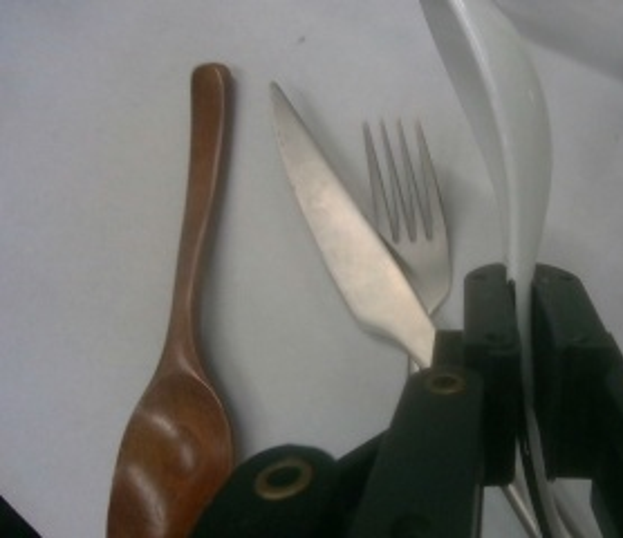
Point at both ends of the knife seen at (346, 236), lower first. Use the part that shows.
(424, 368) and (259, 90)
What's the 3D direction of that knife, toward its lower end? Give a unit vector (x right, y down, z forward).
[0.41, 0.78, -0.47]
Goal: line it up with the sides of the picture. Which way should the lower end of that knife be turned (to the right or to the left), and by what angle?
Turn it to the left by 31°
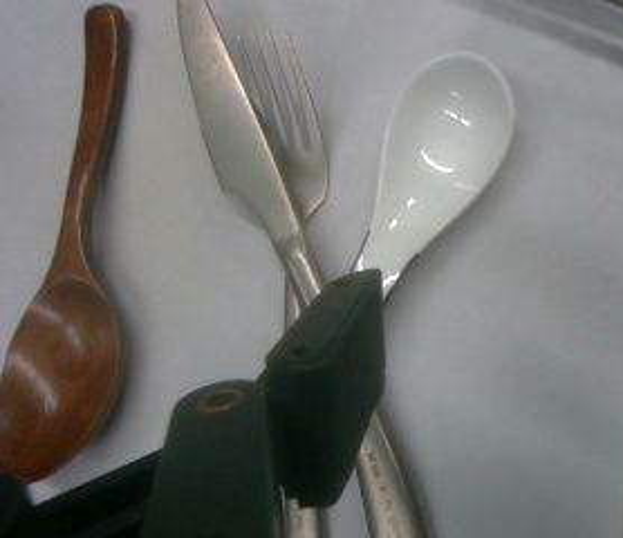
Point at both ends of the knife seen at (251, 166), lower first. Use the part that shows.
(311, 302) and (177, 1)
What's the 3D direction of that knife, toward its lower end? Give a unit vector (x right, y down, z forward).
[0.38, 0.88, -0.29]
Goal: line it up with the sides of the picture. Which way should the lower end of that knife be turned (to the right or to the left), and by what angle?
Turn it to the left by 24°
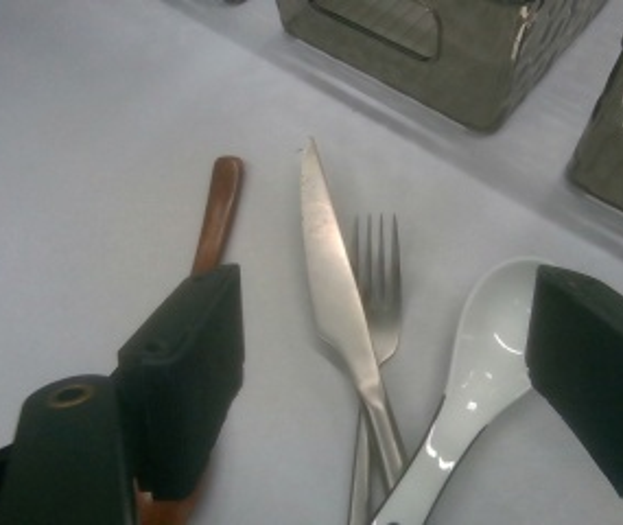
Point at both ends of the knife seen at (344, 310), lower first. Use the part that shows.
(397, 486) and (295, 145)
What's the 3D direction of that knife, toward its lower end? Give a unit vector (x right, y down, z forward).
[0.25, 0.89, -0.39]
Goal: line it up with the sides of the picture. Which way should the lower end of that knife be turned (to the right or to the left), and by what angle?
Turn it to the left by 17°
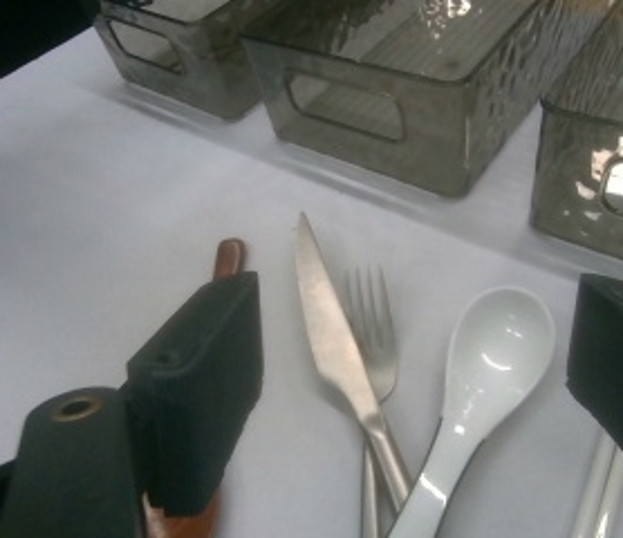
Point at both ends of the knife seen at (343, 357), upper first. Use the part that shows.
(286, 219) and (405, 506)
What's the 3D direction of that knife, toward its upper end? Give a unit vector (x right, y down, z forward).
[-0.31, -0.74, 0.59]
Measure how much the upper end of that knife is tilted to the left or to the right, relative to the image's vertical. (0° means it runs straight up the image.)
To the left by 23°
